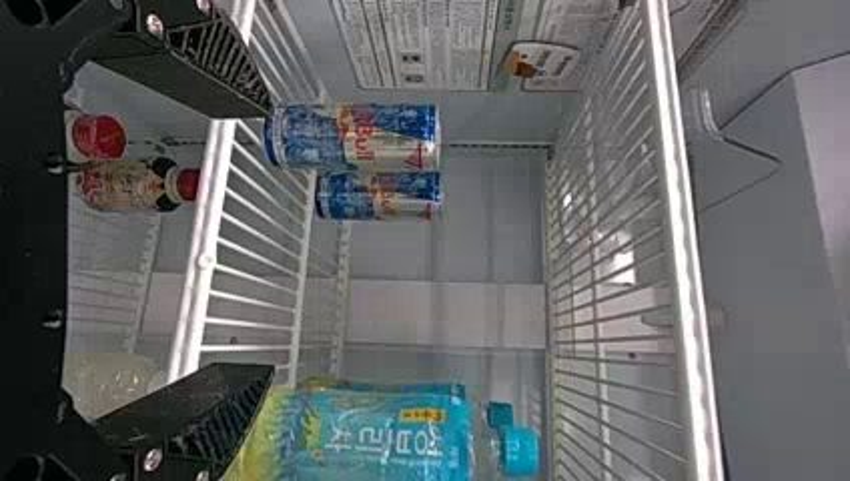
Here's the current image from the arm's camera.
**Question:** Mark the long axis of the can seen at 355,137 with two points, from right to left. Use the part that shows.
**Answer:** 439,141 and 265,134

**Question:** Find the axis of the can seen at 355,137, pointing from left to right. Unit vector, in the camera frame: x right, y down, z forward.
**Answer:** [0.99, 0.06, -0.10]

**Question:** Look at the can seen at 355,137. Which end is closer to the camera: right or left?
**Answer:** right

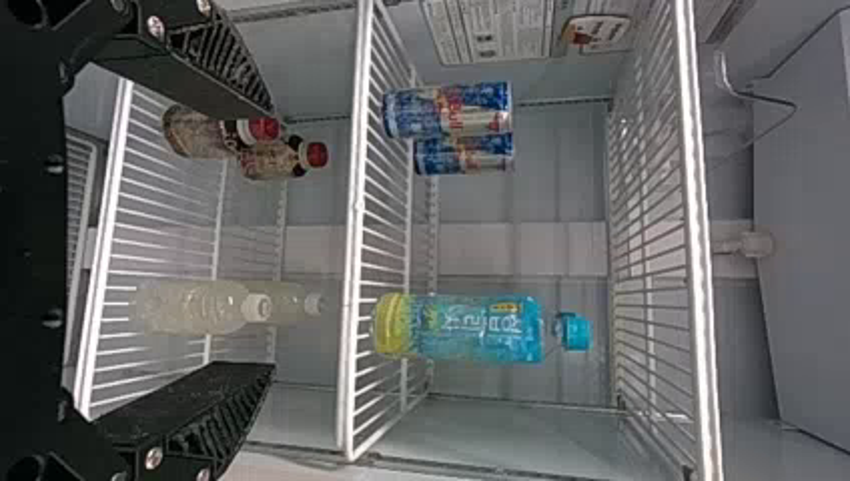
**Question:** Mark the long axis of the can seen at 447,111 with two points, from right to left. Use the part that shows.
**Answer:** 512,108 and 383,115

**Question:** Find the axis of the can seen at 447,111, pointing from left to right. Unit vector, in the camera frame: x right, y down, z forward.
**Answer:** [0.97, 0.02, -0.25]

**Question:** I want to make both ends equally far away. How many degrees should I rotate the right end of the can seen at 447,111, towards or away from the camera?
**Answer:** turn it away from the camera by 12°

